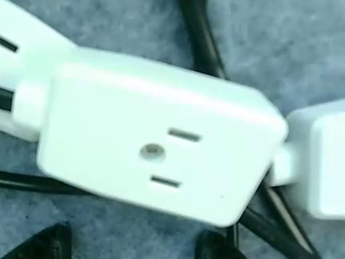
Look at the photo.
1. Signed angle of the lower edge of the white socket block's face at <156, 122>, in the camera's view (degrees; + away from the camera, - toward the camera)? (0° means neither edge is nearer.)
15
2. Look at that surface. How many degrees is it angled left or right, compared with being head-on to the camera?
2° right
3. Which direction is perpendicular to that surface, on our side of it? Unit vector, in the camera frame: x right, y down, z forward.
(0.08, 0.28, -0.96)
